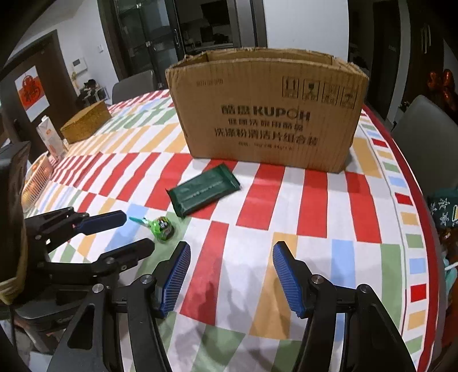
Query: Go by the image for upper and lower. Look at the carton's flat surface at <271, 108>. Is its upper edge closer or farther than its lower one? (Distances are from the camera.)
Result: Closer
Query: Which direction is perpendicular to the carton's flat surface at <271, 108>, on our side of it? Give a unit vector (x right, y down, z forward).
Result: x=-0.26, y=0.78, z=-0.57
